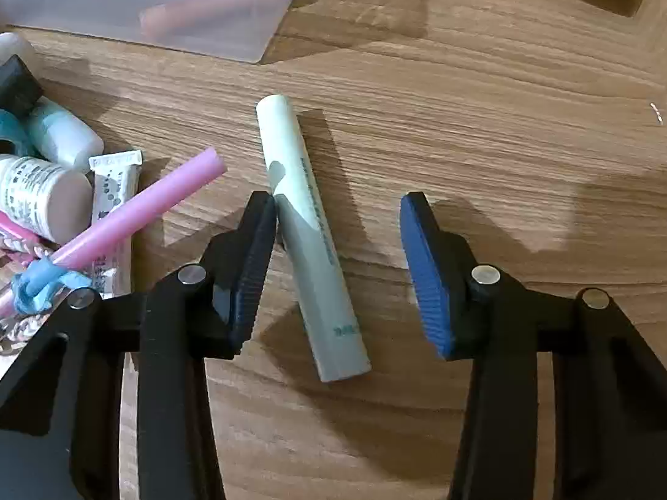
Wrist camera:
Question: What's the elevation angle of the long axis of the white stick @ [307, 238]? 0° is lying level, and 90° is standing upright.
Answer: 0°.

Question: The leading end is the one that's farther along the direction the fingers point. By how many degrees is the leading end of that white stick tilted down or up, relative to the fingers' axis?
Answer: 36° up.

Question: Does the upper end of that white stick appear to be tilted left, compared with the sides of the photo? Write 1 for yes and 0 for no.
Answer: 1

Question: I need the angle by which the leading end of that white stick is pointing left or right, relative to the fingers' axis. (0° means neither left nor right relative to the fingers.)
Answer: 19° left.

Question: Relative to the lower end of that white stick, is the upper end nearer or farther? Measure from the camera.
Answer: Farther.

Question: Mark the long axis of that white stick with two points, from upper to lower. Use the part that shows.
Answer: [272, 95] and [348, 377]

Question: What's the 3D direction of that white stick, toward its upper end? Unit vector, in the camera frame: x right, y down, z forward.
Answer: x=-0.27, y=-0.92, z=0.30

